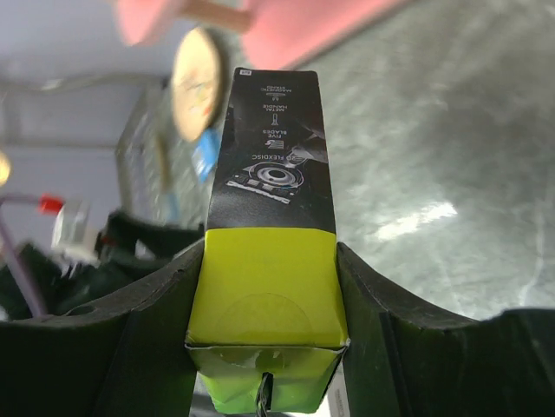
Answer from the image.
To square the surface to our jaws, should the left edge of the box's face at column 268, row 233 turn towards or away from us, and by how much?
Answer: Turn it away from us by 2 degrees
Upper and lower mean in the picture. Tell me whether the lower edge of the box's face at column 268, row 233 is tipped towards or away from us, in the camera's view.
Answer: Towards us
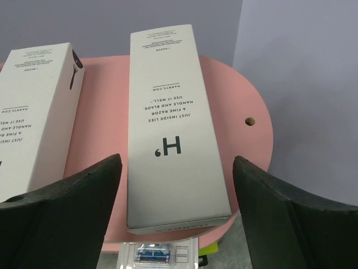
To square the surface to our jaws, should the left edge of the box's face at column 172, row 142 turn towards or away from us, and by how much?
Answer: Turn it towards us by 4 degrees
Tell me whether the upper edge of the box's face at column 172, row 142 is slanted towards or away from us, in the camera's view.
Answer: Away from us
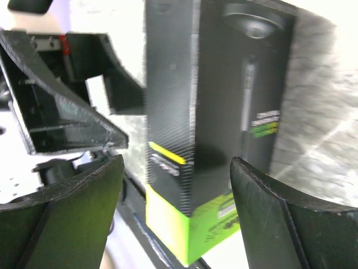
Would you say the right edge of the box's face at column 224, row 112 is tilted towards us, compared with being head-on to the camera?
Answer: No
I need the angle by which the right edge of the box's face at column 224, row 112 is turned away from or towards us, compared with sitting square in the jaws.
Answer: Away from us by 39 degrees
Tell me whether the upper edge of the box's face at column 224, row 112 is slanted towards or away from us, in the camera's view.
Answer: Towards us
